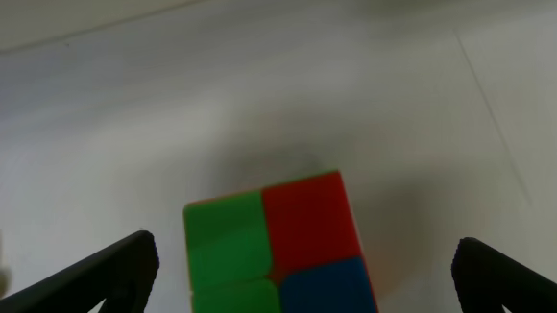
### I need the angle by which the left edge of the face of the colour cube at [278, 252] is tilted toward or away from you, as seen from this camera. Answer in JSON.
{"direction": "away", "degrees": 8}

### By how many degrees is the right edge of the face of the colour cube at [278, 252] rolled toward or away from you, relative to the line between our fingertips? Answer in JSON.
{"direction": "toward", "degrees": 3}

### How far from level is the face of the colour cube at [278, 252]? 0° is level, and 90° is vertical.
1°

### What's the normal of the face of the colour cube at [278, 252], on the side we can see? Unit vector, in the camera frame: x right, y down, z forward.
x=-0.14, y=-0.25, z=-0.96

